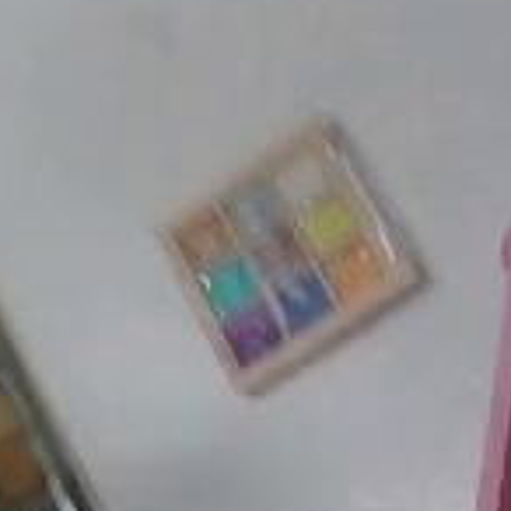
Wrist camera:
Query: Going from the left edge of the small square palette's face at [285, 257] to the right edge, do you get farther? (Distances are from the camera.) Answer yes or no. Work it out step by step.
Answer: Normal (right, down, forward): [-0.38, -0.28, -0.88]
Result: No.
